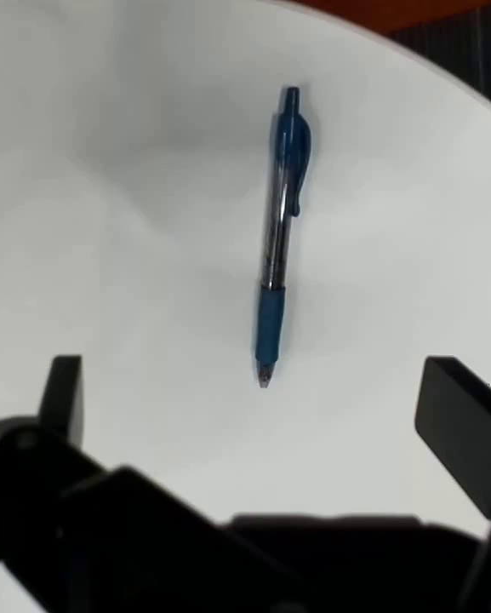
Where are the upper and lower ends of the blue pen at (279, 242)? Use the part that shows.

(300, 87) and (259, 387)

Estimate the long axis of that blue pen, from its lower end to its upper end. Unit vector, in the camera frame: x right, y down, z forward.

x=0.11, y=-0.92, z=-0.39

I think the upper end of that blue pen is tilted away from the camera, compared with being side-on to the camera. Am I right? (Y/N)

N

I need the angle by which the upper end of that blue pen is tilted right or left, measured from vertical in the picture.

Right by 8°

